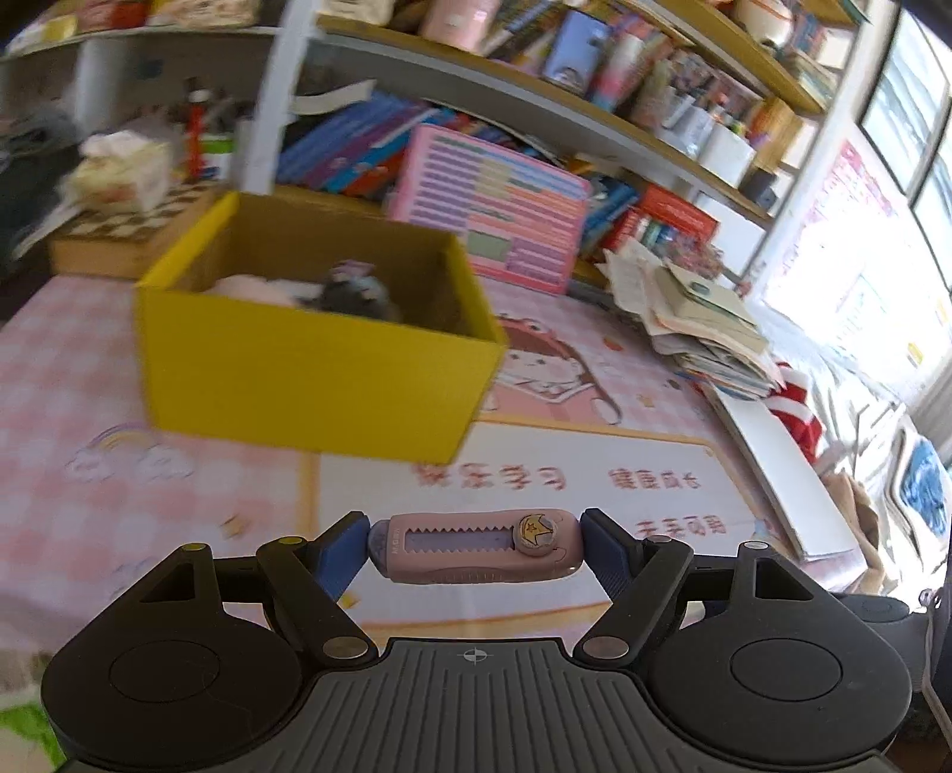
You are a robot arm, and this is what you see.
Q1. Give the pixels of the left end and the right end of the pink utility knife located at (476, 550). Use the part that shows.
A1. (368, 553) and (584, 541)

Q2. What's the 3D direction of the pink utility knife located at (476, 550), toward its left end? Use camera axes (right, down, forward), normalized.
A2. x=-1.00, y=0.04, z=-0.05

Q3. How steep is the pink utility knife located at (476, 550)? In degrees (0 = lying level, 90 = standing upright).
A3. 21°

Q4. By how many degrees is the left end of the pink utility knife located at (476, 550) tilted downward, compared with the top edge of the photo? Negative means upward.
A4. 3

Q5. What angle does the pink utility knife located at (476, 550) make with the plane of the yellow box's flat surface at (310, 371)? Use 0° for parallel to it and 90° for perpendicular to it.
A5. 7°

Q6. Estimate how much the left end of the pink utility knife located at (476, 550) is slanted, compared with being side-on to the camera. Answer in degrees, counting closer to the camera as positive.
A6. 2

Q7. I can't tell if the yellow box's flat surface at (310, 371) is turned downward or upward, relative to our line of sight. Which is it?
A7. down

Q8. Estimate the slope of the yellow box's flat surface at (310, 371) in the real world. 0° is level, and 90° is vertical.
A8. 89°

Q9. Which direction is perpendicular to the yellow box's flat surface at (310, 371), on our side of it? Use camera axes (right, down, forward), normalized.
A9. x=0.18, y=0.65, z=-0.74

